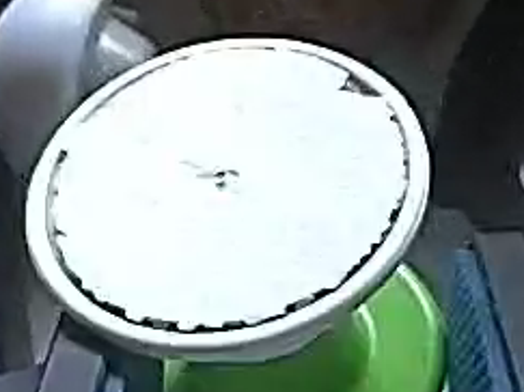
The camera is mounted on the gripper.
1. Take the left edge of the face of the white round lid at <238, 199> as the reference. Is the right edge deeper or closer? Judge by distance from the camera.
closer
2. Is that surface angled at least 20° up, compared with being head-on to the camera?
yes
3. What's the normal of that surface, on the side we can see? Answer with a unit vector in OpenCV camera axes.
[-0.15, -0.61, -0.78]
